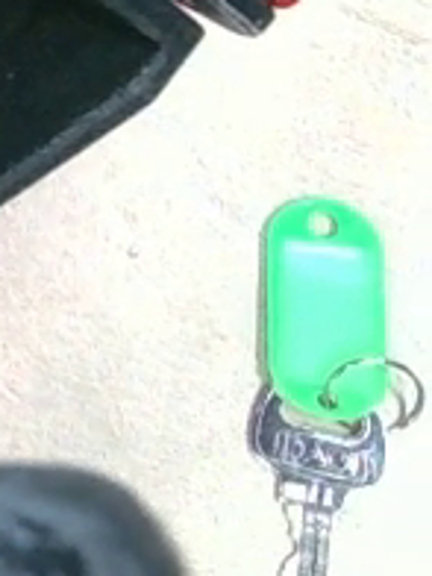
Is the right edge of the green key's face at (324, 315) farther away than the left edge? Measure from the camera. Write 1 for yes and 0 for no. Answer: 1
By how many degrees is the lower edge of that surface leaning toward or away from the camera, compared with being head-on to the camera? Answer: Toward the camera by 7 degrees
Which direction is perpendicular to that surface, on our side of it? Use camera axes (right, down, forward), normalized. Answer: x=0.21, y=-0.14, z=-0.97
